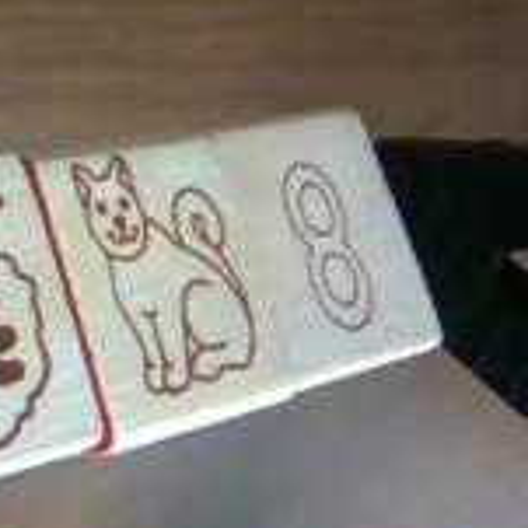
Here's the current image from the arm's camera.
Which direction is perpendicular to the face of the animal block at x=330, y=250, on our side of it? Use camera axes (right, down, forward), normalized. x=0.76, y=-0.14, z=-0.64
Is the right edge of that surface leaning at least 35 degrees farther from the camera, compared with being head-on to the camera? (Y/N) Y
